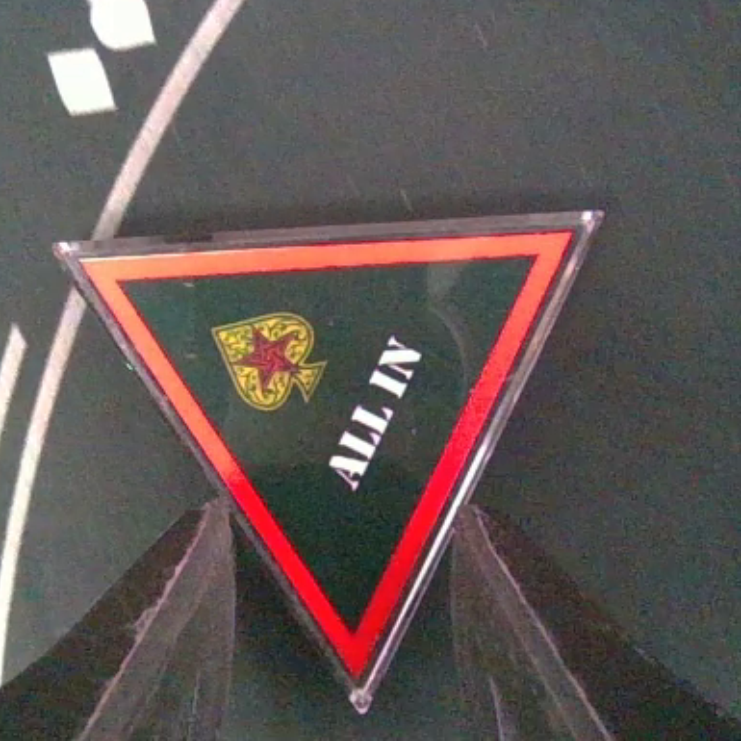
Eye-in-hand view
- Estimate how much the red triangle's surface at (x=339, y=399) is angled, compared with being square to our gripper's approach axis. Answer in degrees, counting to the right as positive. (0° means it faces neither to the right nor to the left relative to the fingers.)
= 3
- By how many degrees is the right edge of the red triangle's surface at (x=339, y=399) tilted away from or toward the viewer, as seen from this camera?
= Away from the viewer by 2°
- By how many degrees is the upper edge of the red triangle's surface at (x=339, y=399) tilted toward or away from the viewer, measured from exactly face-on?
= Toward the viewer by 8°
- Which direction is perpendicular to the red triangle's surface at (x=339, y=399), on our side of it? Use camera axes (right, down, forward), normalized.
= (0.08, 0.10, -0.99)
